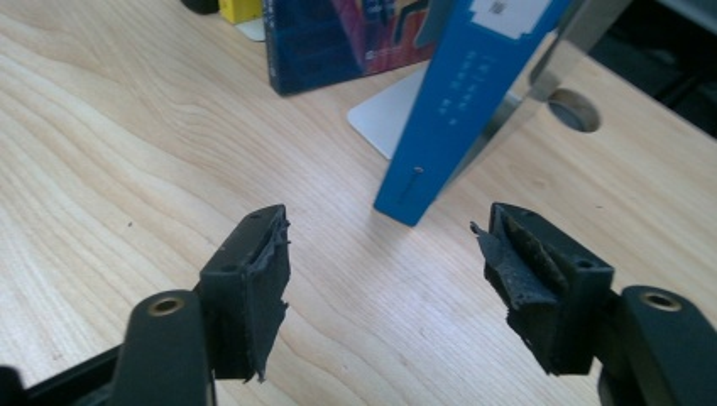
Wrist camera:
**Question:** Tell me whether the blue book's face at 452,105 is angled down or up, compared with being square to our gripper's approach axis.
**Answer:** Down

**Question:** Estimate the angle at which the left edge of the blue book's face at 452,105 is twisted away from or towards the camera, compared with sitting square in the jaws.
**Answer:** Away from the camera by 25°

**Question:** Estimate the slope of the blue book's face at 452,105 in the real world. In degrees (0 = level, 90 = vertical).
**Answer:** 90°

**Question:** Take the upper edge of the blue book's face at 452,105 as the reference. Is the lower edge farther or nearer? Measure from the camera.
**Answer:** Farther

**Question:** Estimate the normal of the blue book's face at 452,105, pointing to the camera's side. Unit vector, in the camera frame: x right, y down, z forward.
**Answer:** [-0.42, 0.74, -0.53]

